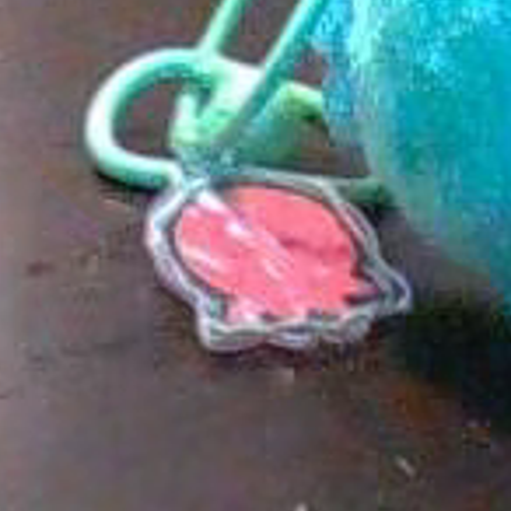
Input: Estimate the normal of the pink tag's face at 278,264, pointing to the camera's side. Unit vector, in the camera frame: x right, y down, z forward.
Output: x=0.15, y=-0.79, z=-0.60
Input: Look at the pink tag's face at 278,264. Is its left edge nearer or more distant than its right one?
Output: Nearer.
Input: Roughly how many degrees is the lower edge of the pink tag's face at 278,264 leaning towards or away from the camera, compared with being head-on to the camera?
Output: 53° towards the camera.
